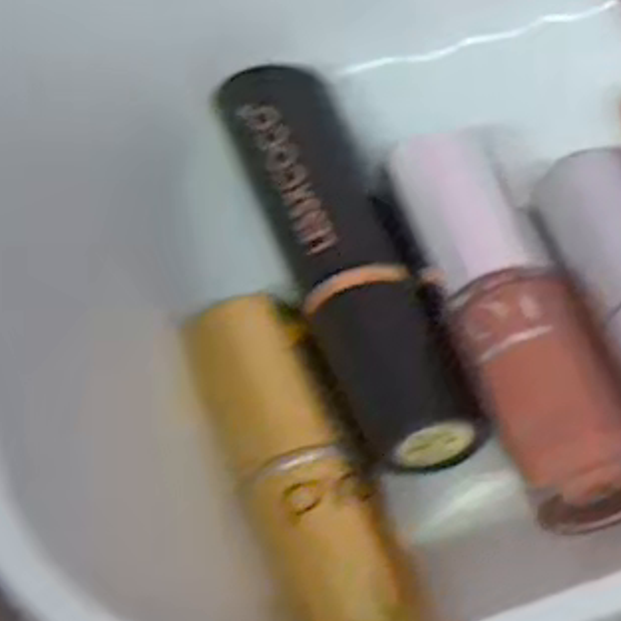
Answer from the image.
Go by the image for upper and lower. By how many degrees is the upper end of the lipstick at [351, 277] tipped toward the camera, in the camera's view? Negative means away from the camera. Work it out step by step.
Ends: upper [261, 66]; lower [434, 470]
Axis, lower to upper (right, down, forward): [-0.26, -0.80, 0.54]
Result: -34

